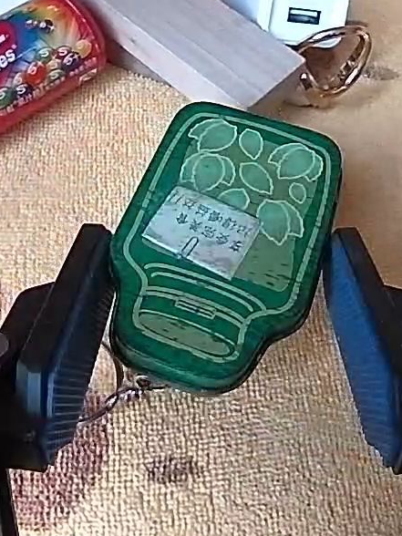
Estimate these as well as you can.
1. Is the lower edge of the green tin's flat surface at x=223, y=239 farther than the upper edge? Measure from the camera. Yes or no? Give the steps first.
Normal (right, down, forward): [0.06, -0.42, -0.91]
Result: no
